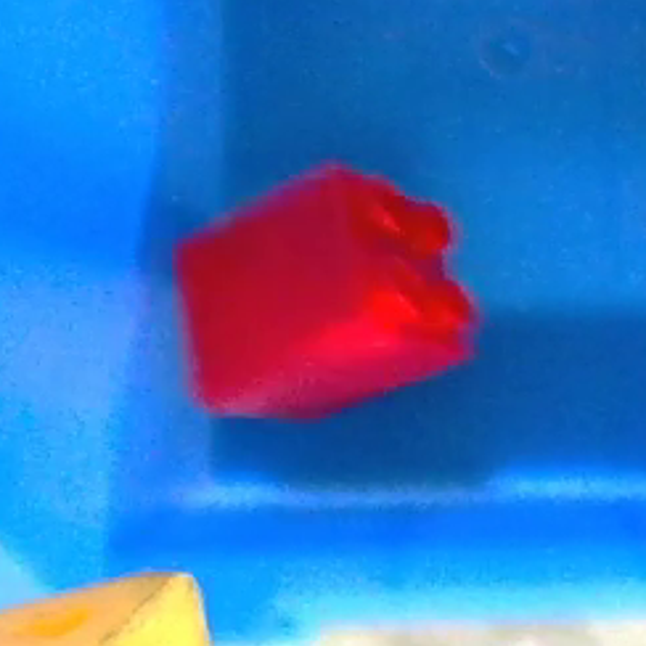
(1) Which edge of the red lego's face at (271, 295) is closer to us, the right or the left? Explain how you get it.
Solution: Normal (right, down, forward): (-0.60, -0.03, -0.80)
Result: right
